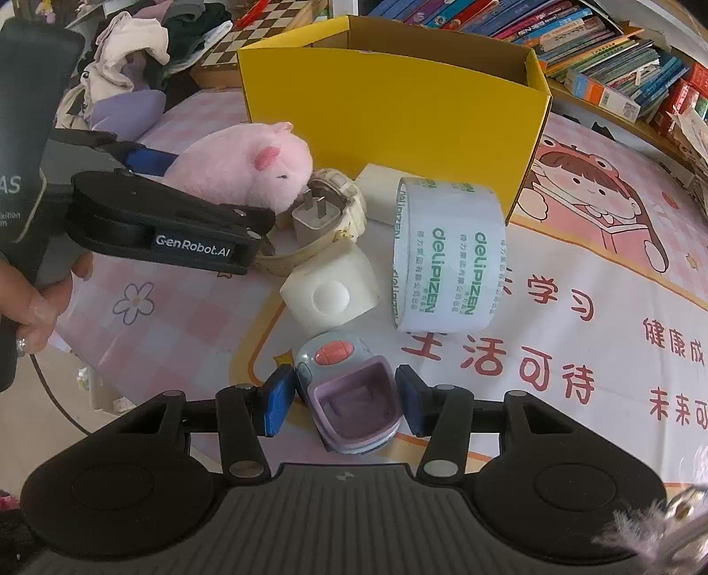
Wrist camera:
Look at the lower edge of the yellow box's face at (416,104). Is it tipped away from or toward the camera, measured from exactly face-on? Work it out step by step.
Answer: Normal (right, down, forward): [-0.41, 0.75, -0.53]
Result: away
